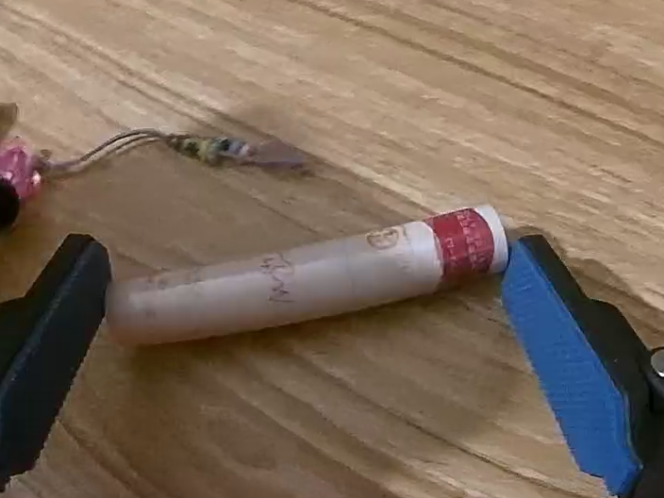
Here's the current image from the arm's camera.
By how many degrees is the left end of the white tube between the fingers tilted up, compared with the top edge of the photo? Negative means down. -13
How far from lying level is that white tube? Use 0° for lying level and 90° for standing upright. 1°
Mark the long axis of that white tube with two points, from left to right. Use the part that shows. (107, 323) and (505, 231)
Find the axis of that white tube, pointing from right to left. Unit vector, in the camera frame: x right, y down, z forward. (-0.97, 0.24, -0.02)
